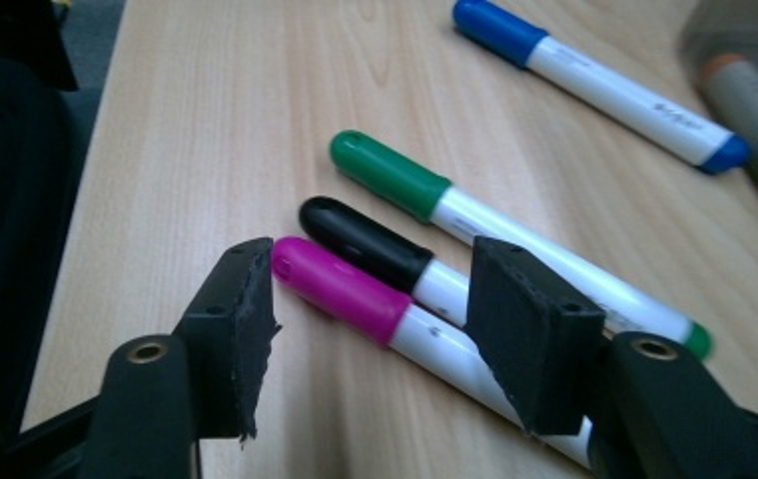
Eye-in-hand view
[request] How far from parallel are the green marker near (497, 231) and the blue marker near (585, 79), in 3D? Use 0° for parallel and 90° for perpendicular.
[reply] 11 degrees
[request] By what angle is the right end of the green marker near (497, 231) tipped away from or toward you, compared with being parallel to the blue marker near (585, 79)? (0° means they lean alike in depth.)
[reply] away by 7 degrees
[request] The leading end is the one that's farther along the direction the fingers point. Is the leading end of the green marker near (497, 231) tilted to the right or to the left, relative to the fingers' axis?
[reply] left
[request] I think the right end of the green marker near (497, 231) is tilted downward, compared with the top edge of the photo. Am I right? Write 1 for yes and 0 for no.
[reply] 1
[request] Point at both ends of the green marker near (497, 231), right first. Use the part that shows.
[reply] (714, 346) and (331, 143)
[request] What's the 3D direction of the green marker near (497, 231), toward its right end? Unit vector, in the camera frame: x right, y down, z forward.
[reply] [0.85, 0.50, -0.19]
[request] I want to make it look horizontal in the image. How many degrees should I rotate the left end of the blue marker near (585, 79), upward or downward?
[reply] turn it down by 28 degrees
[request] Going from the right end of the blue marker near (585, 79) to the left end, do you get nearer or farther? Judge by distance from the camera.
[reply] farther
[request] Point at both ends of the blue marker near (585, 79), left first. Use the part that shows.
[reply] (453, 9) and (742, 163)
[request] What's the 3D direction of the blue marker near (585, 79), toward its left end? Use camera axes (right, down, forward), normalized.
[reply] [-0.74, -0.62, 0.28]
